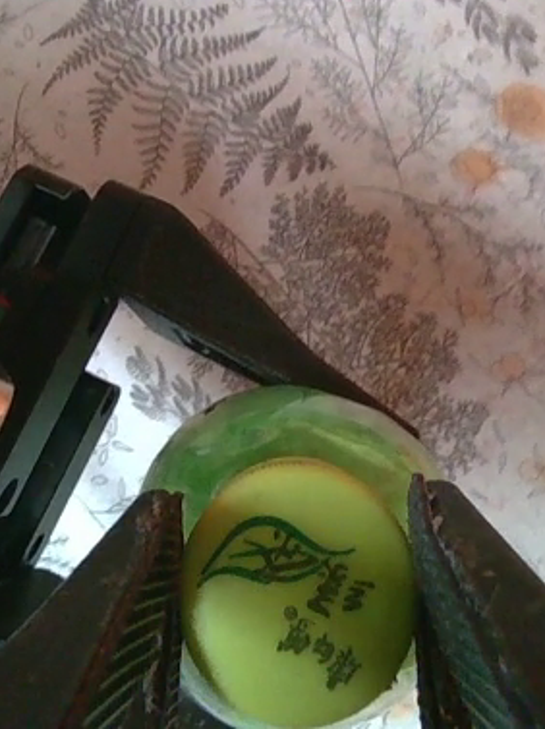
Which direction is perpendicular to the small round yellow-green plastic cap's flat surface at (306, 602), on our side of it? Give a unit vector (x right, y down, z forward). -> (0.05, -0.18, -0.98)
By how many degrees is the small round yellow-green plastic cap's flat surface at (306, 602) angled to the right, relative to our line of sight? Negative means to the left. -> 5
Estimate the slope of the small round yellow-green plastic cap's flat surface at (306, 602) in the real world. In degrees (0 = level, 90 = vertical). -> 5 degrees
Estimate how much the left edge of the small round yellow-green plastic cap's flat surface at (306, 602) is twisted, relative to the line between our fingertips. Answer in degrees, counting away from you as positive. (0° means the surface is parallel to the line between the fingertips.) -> -4
